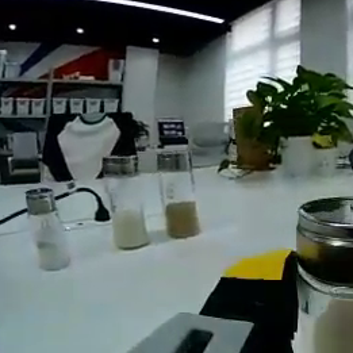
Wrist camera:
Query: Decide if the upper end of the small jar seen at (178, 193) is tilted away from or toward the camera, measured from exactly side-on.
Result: toward the camera
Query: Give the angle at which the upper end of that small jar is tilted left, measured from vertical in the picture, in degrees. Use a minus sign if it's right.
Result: 7
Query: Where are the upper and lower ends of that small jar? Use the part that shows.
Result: (174, 149) and (184, 236)
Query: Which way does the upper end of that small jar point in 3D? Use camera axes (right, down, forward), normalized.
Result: x=-0.08, y=-0.99, z=-0.15
